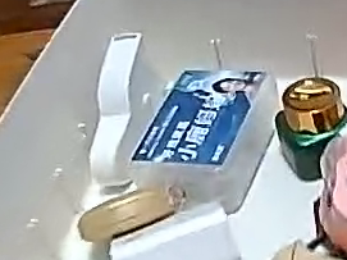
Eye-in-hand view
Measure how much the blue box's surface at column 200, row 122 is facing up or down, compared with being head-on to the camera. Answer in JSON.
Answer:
{"direction": "up", "degrees": 51}
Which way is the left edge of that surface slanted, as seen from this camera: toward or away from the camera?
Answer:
Away
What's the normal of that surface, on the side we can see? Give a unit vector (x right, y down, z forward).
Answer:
(-0.26, -0.75, -0.61)
